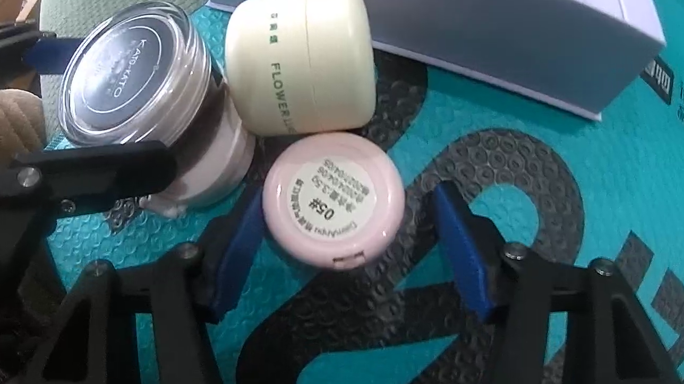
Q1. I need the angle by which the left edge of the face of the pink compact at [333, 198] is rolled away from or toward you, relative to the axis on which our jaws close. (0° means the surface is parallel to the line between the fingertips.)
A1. 2° away from me

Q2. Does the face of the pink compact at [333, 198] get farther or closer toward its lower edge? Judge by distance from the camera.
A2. closer

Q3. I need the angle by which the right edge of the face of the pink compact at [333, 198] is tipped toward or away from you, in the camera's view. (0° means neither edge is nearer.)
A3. 4° toward me

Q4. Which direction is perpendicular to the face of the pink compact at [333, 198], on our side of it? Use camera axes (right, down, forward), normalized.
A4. [-0.05, -0.19, -0.98]

